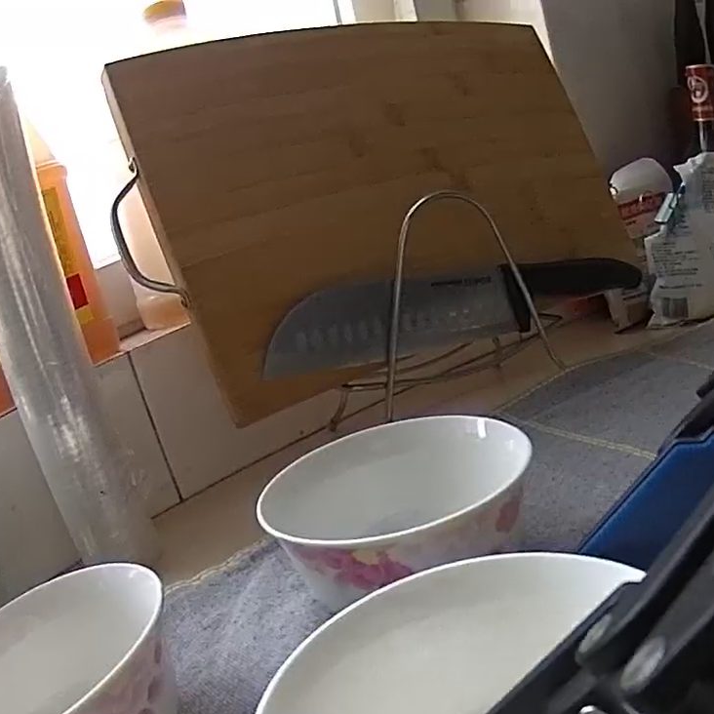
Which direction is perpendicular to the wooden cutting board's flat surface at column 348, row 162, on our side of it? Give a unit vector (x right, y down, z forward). x=0.43, y=-0.25, z=-0.87
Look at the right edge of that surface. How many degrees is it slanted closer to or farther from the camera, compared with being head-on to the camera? 28° farther
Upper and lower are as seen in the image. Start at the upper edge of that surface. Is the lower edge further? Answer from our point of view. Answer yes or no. no
